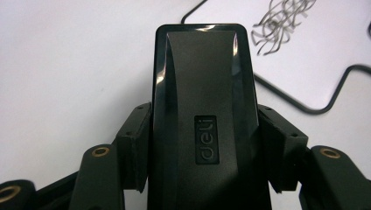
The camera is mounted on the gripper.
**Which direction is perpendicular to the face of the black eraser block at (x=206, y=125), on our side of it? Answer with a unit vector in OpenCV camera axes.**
(-0.02, -0.30, -0.95)

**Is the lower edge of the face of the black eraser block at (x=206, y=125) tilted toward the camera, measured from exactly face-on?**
yes

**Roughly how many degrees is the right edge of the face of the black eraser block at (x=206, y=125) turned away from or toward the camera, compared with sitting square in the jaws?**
toward by 1 degree

